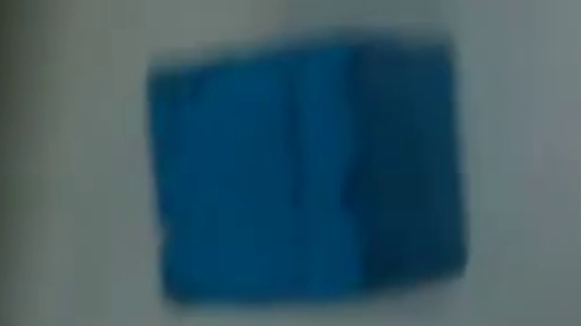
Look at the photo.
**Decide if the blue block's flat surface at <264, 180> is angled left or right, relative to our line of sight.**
Left

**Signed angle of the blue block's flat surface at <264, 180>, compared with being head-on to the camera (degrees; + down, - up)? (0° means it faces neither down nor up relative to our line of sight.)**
0

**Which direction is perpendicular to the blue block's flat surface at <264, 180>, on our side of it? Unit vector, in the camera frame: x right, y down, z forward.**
(-0.54, 0.00, -0.84)

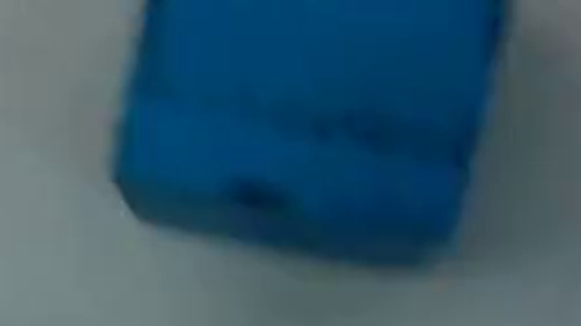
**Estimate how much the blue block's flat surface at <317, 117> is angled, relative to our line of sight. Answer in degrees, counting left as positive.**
-3

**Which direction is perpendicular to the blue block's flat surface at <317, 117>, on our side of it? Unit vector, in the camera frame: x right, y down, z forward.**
(0.03, -0.20, -0.98)

